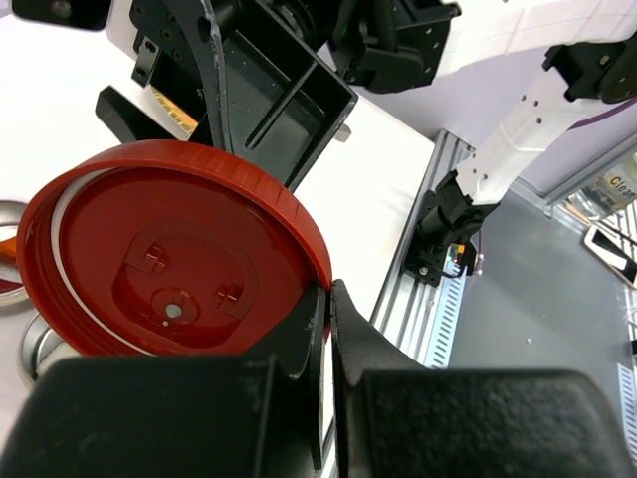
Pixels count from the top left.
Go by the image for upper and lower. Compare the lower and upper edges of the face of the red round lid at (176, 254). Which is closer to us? upper
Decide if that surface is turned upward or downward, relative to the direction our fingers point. up
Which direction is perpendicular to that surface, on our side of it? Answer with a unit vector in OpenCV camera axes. [-0.07, 0.56, -0.82]
